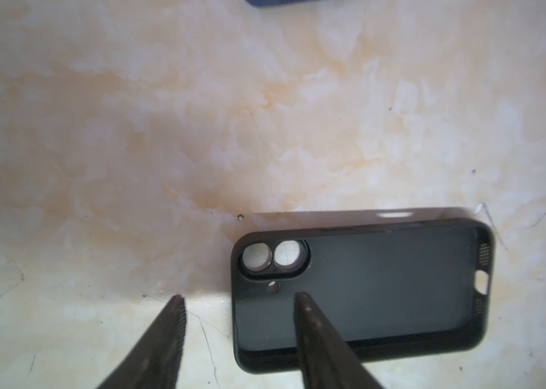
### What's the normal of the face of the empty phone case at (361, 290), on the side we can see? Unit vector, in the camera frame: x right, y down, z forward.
[0.24, 0.15, -0.96]

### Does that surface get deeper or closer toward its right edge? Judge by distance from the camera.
deeper

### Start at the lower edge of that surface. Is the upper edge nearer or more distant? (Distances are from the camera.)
nearer

